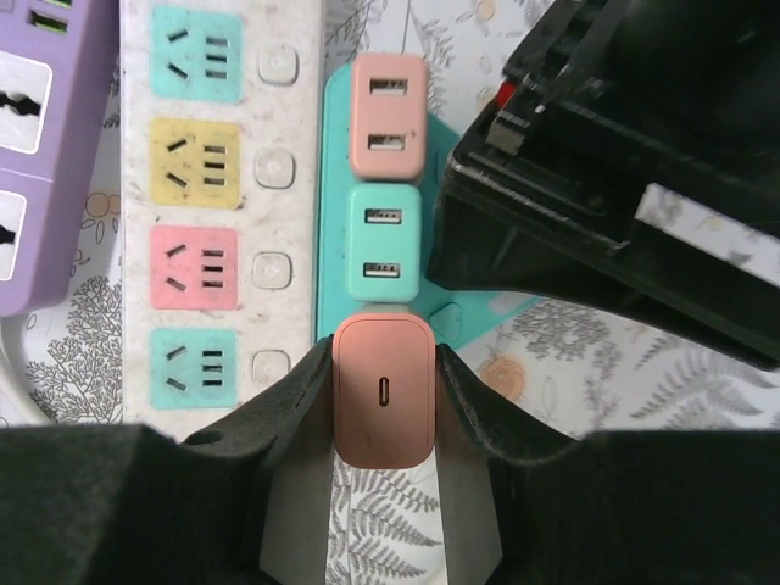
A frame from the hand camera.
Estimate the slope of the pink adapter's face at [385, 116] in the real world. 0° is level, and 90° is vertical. 9 degrees
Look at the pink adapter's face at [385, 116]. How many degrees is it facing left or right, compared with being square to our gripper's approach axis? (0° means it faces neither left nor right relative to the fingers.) 4 degrees right
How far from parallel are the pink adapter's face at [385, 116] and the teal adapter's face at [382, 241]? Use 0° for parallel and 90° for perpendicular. 4 degrees
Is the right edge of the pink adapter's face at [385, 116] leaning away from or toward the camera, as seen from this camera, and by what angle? 2 degrees away
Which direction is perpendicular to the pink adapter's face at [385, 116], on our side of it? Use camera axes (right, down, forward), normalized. [0.04, 0.11, -0.99]
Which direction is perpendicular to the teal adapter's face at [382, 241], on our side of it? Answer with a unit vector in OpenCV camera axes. [0.00, 0.06, -1.00]
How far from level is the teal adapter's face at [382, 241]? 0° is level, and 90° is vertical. 11 degrees
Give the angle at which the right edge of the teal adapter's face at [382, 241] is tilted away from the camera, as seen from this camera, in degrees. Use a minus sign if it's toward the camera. -1
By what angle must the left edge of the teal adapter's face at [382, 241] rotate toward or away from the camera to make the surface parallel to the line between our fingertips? 0 degrees
